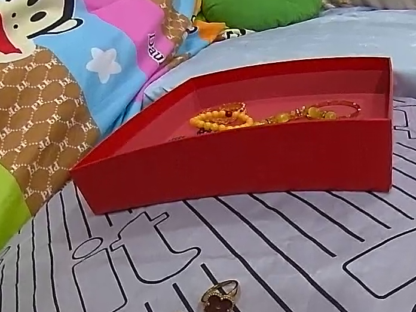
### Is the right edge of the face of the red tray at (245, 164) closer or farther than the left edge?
closer

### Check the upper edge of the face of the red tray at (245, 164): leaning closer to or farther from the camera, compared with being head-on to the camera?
closer

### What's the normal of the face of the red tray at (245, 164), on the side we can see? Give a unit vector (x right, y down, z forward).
(-0.35, 0.49, -0.80)

